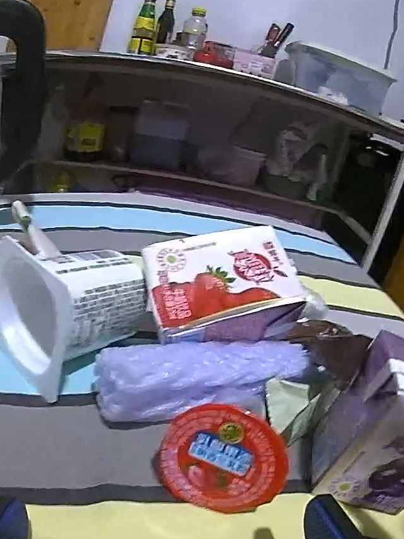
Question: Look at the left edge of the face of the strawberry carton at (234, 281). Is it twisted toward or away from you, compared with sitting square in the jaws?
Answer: Away

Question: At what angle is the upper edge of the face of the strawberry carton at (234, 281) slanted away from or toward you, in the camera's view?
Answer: Away by 36°

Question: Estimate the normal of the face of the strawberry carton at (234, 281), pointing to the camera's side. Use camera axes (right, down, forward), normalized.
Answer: x=-0.07, y=-0.61, z=-0.79

